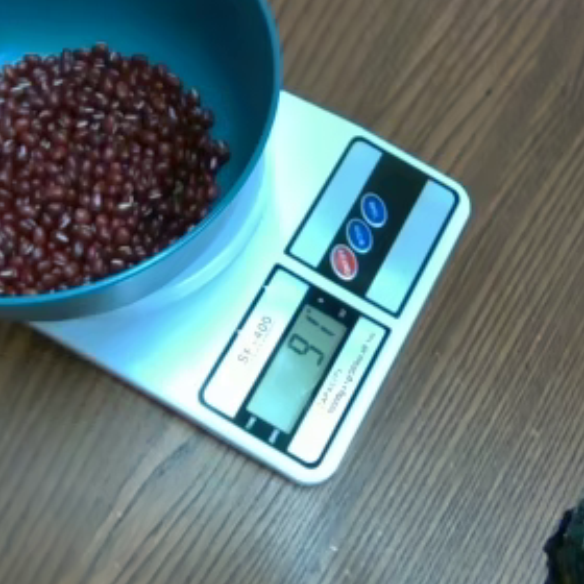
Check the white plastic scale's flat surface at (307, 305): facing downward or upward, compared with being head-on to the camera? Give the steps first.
Normal (right, down, forward): [0.15, -0.31, -0.94]
Result: Up.
